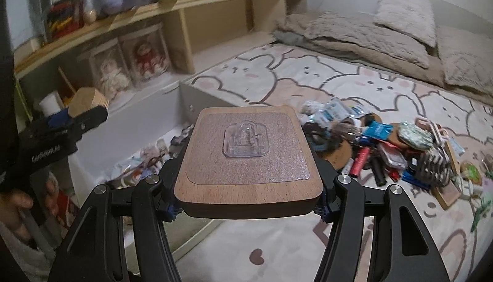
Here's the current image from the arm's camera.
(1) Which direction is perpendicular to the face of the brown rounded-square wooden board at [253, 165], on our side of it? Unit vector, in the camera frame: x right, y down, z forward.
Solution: (-0.02, -0.71, -0.70)
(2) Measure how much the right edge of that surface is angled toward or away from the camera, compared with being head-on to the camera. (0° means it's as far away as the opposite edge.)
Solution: 0 degrees.
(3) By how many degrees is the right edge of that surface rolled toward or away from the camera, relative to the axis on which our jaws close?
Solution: 1 degree toward.
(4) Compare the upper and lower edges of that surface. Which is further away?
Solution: Upper.
